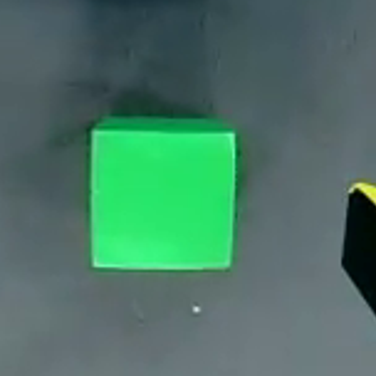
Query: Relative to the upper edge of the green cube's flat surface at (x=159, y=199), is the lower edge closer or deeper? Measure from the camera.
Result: Deeper
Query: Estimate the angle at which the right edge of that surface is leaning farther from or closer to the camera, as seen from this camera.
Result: Farther by 1 degree
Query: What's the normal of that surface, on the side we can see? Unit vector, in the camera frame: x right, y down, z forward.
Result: [0.08, 0.21, -0.97]
